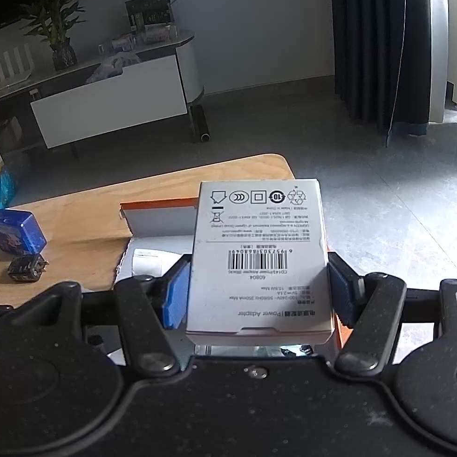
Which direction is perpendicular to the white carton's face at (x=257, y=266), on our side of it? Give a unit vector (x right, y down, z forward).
x=-0.11, y=-0.49, z=-0.86
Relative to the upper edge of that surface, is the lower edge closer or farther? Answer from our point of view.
closer
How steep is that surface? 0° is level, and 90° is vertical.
18 degrees
